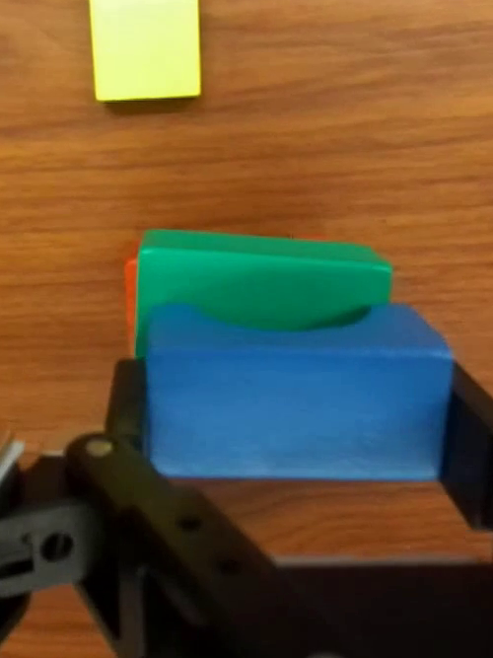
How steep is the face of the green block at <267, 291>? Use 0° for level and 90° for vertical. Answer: 1°
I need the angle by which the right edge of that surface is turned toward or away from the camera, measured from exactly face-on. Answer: Away from the camera by 4°
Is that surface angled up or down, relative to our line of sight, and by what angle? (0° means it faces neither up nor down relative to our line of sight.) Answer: Down by 17°
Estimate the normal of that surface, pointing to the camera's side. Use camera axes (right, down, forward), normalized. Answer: [0.04, 0.34, -0.94]
